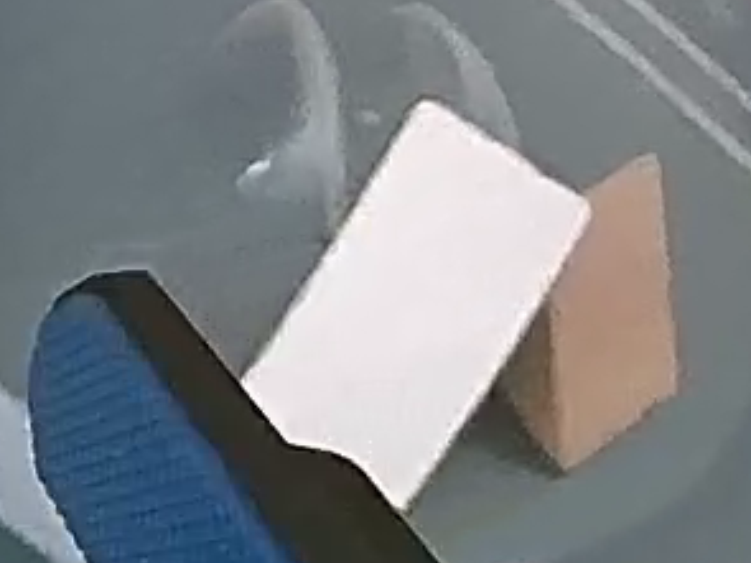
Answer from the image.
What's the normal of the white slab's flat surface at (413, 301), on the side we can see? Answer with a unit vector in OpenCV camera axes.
[0.01, 0.03, -1.00]
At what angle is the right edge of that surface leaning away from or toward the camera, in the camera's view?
2 degrees away
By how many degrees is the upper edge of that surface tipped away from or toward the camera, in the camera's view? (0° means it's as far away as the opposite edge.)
2 degrees toward
